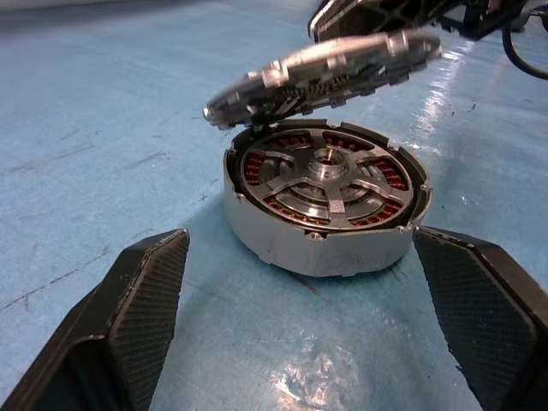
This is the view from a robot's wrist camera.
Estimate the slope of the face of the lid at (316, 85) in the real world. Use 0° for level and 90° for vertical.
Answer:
44 deg
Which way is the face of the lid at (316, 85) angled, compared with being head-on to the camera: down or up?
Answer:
down
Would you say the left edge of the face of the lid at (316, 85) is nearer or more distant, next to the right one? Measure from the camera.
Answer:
nearer
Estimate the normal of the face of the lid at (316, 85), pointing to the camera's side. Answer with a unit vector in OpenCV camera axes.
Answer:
[0.25, 0.97, -0.01]
